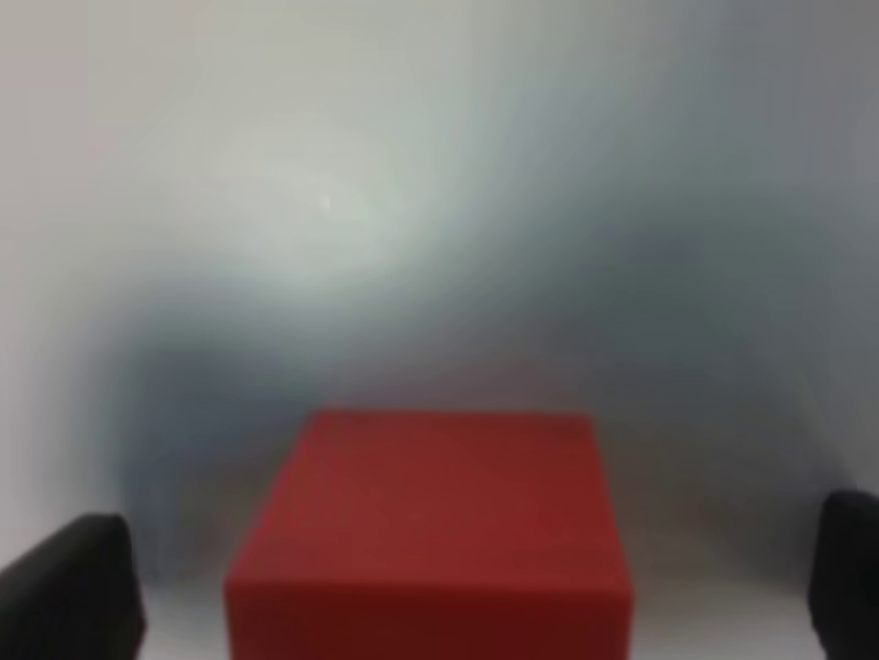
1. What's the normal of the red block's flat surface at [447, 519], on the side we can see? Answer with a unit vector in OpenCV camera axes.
x=0.01, y=-0.94, z=-0.34
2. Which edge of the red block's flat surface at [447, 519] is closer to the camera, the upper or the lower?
the lower edge
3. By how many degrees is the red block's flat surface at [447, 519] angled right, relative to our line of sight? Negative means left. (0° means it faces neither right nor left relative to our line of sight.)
1
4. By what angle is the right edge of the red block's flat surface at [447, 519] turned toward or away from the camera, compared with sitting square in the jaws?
1 degree away from the camera
